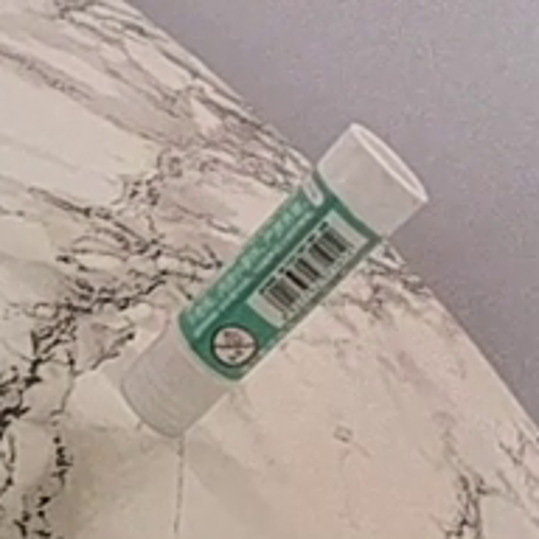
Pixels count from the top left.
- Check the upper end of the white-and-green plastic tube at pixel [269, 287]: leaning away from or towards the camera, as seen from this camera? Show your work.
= Ends: upper [393, 154]; lower [143, 418]
Axis, lower to upper (right, down, forward): (0.65, -0.68, -0.32)
Result: Towards the camera
